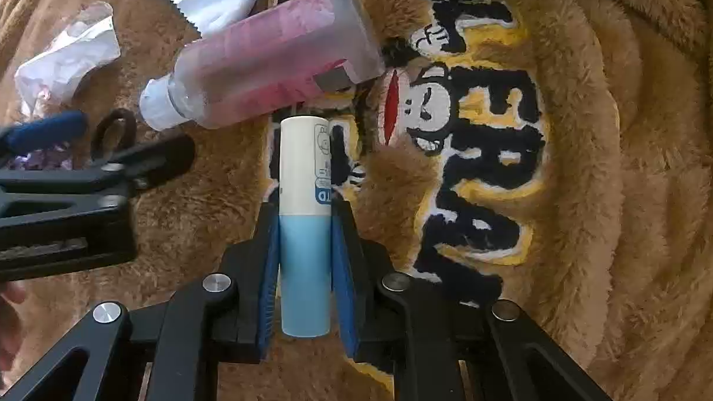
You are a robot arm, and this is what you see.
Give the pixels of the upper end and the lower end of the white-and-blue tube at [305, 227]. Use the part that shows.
[302, 115] and [308, 338]
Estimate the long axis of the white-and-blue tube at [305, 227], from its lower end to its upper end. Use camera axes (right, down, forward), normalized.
x=-0.06, y=-0.99, z=0.13
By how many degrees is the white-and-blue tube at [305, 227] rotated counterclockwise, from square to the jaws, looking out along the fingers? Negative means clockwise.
2
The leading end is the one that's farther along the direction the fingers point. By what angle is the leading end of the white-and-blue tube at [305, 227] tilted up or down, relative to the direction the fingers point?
Up by 55°
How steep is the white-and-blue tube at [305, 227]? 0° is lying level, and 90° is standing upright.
4°
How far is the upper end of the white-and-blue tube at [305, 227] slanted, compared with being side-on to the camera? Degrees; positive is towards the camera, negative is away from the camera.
-4
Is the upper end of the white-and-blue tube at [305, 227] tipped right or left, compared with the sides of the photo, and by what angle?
Left by 2°
